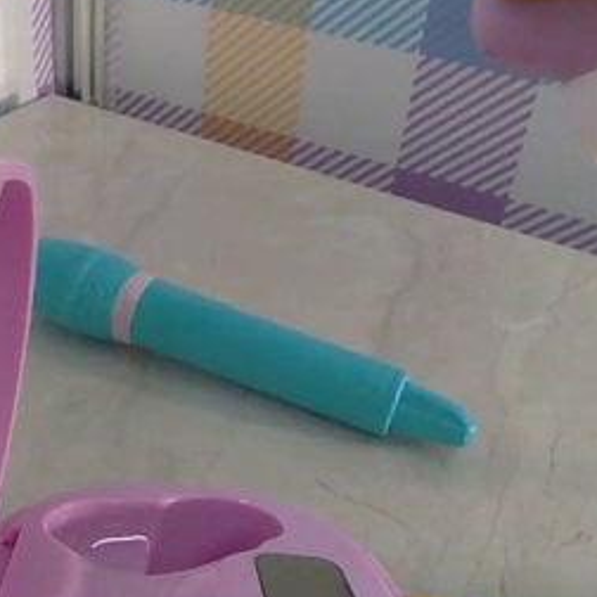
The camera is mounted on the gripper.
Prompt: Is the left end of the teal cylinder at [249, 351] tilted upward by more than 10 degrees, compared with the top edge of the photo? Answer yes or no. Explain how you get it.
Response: Ends: left [31, 269]; right [474, 436]
Result: yes

